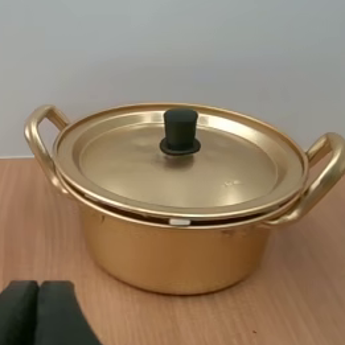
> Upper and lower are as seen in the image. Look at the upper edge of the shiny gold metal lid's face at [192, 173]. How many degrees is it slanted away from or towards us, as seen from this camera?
61° away from us.
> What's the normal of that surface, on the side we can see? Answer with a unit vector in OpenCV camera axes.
[0.04, -0.88, -0.48]
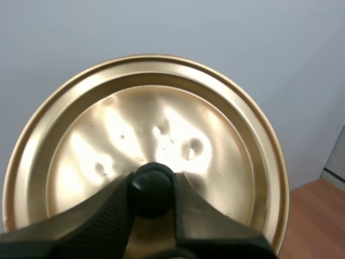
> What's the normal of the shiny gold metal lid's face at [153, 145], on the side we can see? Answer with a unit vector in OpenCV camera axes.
[0.03, -0.14, -0.99]
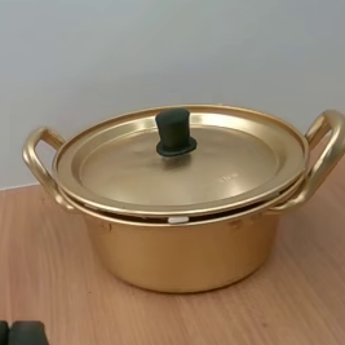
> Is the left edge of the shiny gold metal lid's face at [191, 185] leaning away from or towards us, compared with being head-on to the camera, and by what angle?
7° away from us.
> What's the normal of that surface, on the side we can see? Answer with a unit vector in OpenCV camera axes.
[-0.08, -0.89, -0.45]
